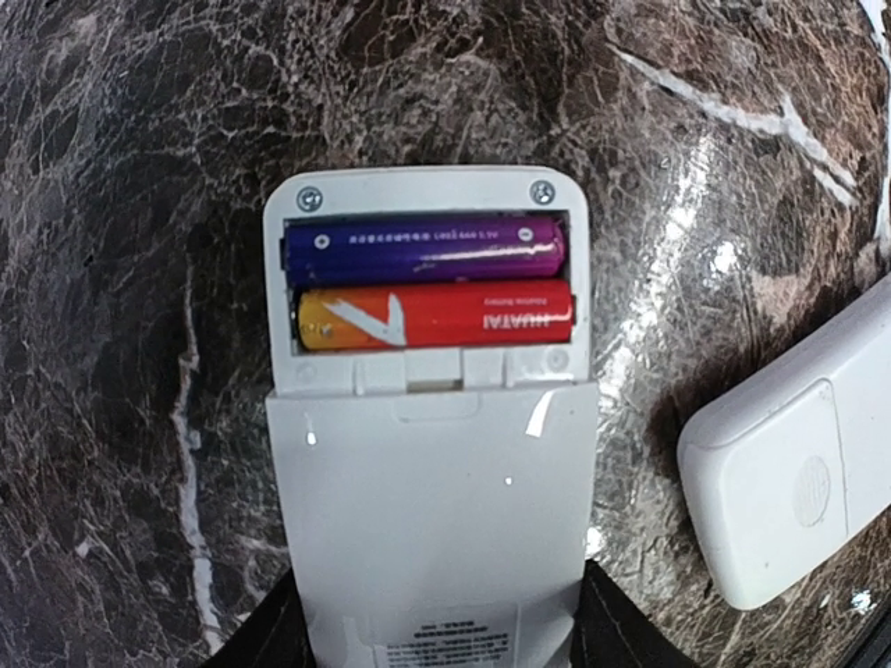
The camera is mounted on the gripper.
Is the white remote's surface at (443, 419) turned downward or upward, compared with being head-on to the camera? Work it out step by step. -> Normal (right, down, forward): (0.08, 0.09, -0.99)
Result: Down.
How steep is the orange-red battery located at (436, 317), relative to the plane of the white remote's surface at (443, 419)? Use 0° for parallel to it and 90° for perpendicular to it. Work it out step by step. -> Ends: right (576, 310); left (297, 324)
Axis, left to right (right, down, forward): (1.00, -0.05, 0.06)
Other normal: (0.08, 0.09, -0.99)
Result: 1°.
